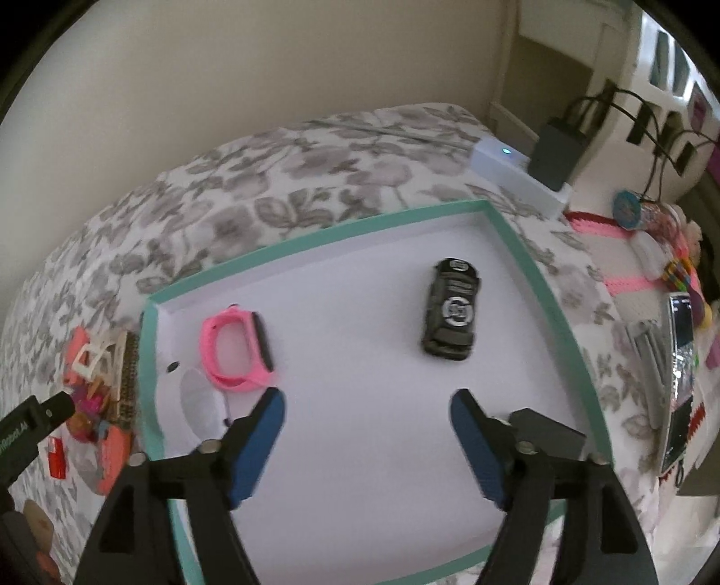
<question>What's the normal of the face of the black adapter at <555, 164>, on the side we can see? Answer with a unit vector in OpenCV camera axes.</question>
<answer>[-0.64, 0.71, -0.30]</answer>
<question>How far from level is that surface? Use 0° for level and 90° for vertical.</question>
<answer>87°</answer>
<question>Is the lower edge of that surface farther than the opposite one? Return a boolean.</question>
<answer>true</answer>
